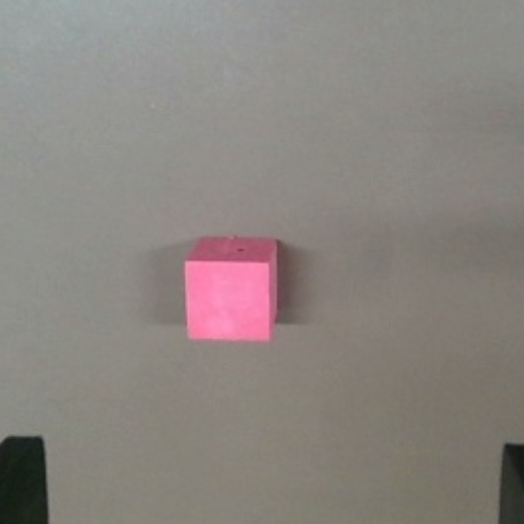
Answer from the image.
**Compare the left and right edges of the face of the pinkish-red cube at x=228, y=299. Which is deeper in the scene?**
left

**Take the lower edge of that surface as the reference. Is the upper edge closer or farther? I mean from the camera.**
closer

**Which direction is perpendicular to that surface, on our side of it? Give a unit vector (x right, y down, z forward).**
x=-0.14, y=0.31, z=-0.94

